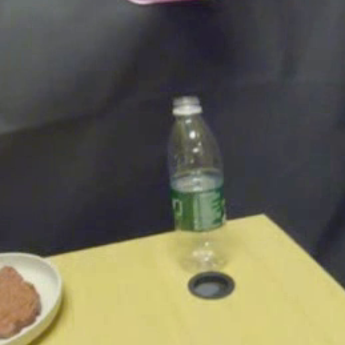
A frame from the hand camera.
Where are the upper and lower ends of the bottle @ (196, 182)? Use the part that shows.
(187, 96) and (199, 269)
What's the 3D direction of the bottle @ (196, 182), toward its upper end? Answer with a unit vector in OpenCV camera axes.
(-0.07, -0.99, -0.12)
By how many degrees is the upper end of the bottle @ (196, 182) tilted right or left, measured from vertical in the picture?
4° left
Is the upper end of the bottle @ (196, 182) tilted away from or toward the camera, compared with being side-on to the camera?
toward the camera
